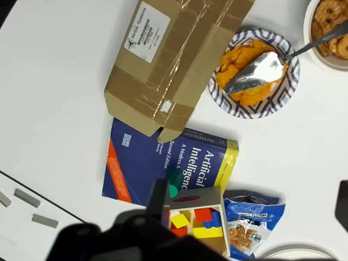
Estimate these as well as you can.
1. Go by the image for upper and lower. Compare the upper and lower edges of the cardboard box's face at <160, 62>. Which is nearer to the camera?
Upper
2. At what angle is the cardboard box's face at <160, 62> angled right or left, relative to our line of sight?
Left by 20 degrees
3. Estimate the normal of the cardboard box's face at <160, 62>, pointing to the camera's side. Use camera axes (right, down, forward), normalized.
(-0.30, 0.34, -0.89)
